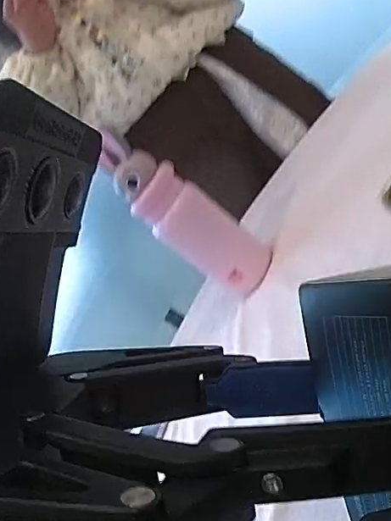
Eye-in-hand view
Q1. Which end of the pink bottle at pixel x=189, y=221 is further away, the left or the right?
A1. The right end

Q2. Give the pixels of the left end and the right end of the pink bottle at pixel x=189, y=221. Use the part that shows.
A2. x=122, y=159 and x=260, y=281

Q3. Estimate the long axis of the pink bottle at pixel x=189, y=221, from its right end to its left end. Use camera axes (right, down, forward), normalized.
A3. (-0.77, -0.58, -0.26)

